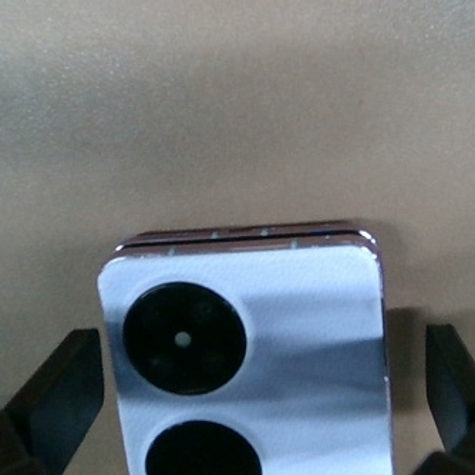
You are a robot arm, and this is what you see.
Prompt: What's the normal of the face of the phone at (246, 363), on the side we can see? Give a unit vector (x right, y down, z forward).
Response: (-0.15, 0.34, -0.93)

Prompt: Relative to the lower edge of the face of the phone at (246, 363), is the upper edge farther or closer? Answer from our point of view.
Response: Closer.

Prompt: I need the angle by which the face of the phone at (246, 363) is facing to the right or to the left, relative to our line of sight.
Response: 8° left.

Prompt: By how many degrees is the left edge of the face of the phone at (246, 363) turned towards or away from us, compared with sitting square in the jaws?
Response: 3° away.

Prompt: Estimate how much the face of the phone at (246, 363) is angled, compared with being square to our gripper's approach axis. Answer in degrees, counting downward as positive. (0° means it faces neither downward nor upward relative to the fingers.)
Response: 3

